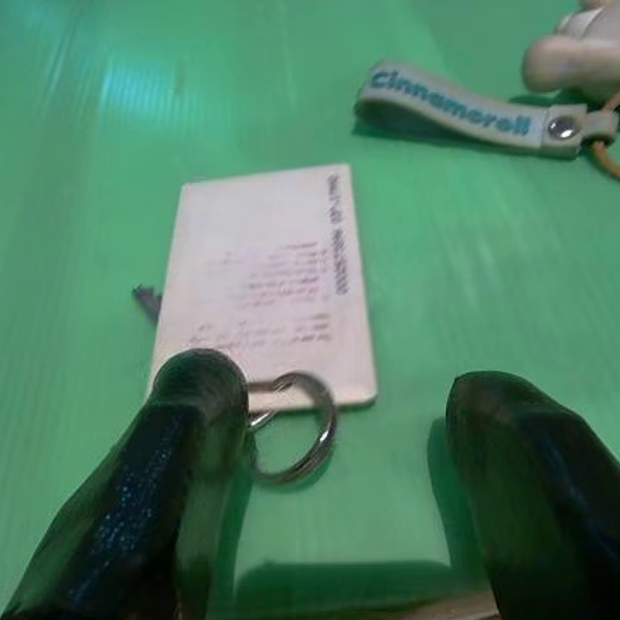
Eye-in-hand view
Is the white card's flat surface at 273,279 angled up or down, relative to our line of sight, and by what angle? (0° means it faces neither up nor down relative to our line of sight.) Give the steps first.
Normal (right, down, forward): [-0.12, -0.62, -0.78]
Result: up by 42 degrees
